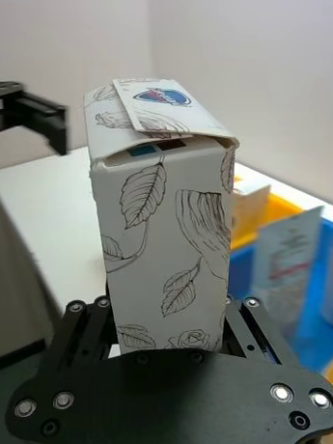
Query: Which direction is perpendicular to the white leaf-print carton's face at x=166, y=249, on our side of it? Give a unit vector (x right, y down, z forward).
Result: x=0.21, y=0.49, z=-0.85
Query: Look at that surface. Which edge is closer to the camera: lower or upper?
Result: The upper edge.
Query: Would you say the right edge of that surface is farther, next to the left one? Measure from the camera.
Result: Yes.
